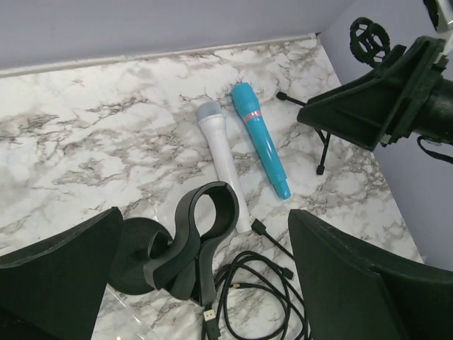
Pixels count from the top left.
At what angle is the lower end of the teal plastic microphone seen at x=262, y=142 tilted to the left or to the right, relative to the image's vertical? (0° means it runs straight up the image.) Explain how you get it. Ends: lower x=287, y=198; upper x=238, y=84
Result: 23° to the right
